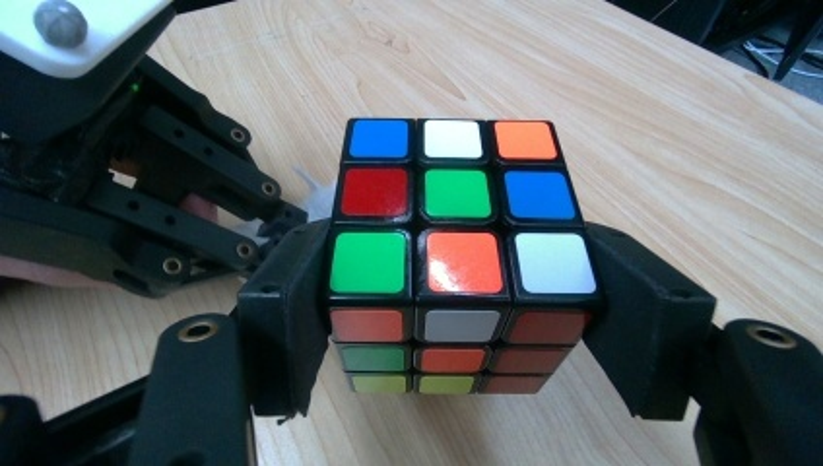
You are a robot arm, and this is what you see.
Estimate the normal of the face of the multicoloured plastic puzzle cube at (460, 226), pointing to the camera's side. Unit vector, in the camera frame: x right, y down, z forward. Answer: (0.03, -0.57, -0.82)
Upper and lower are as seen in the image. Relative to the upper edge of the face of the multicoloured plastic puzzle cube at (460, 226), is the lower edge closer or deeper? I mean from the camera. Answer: Closer.
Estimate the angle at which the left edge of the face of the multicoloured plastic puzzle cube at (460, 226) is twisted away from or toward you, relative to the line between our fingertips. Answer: 1 deg toward me.
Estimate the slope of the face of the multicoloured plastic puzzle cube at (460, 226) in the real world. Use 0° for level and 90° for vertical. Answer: 4 deg.
